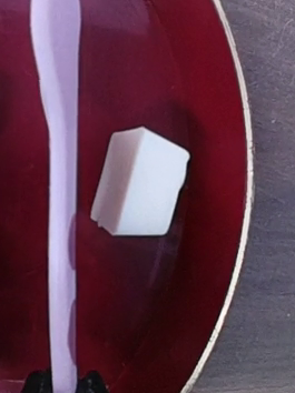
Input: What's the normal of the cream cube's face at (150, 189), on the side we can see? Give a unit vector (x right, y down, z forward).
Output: [0.46, 0.11, -0.88]
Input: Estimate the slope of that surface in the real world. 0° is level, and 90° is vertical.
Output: 12°
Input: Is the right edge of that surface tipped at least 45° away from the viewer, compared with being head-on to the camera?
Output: no
